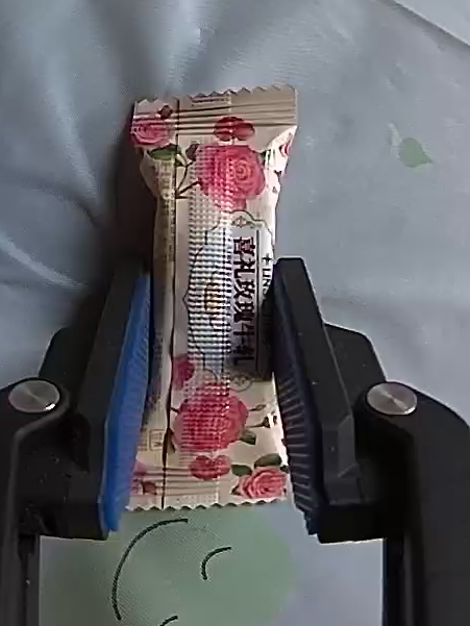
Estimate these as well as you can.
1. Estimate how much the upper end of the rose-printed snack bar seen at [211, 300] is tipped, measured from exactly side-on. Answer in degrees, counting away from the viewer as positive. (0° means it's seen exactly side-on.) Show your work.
Ends: upper [214, 88]; lower [207, 510]
Axis, lower to upper (right, down, forward): (0.01, -1.00, 0.00)
Result: 1
